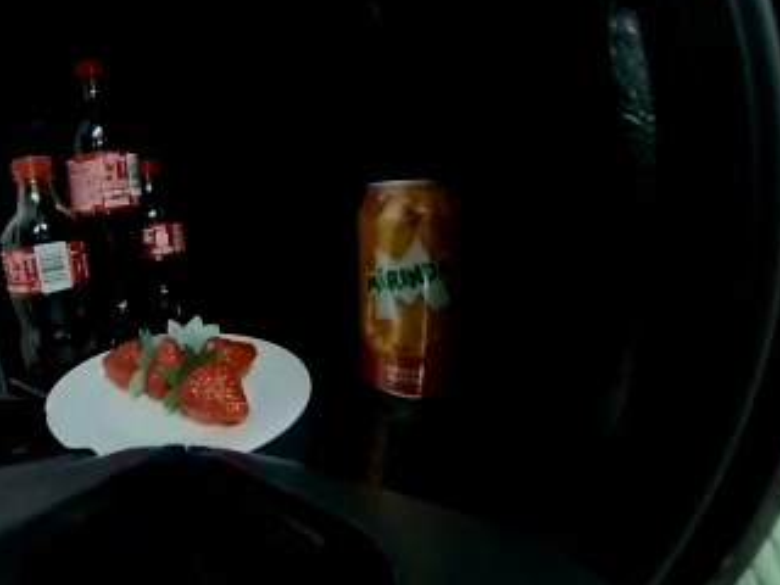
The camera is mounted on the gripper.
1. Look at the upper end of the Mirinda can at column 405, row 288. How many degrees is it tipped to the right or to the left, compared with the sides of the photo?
2° right
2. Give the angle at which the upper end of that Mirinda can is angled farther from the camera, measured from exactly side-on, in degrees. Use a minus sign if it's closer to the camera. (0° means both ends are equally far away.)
-16
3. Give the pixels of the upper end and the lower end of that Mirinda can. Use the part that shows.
column 404, row 182 and column 397, row 394
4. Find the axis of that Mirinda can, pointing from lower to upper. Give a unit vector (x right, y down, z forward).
x=0.03, y=-0.96, z=-0.26
